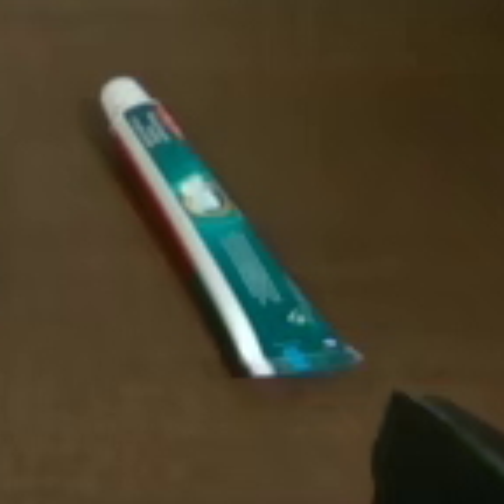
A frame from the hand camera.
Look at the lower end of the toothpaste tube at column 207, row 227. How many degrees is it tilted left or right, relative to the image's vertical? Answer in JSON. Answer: {"direction": "right", "degrees": 33}
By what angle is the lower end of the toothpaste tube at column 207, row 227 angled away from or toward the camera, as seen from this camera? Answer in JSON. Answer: {"direction": "toward", "degrees": 39}
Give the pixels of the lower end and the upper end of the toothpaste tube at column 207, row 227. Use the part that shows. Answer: column 310, row 387 and column 113, row 80
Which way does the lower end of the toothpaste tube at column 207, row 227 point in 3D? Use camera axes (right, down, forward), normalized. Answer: x=0.42, y=0.69, z=-0.59
